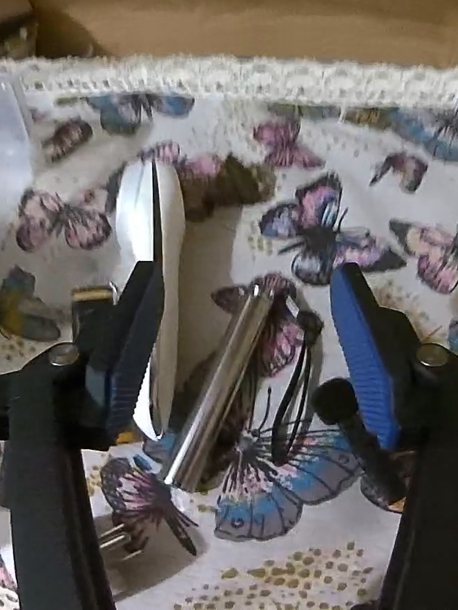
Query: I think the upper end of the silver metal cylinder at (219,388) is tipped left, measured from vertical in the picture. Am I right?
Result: no
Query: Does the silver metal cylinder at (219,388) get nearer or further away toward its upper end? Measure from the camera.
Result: further away
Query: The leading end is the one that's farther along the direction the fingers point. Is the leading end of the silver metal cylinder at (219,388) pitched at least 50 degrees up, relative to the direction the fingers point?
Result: no
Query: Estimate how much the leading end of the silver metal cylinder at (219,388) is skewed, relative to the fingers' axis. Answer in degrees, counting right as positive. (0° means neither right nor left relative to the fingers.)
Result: 22
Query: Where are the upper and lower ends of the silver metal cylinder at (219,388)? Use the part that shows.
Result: (263,286) and (174,488)
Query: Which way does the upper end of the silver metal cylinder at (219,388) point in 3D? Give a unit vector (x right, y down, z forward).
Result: [0.36, -0.80, 0.48]
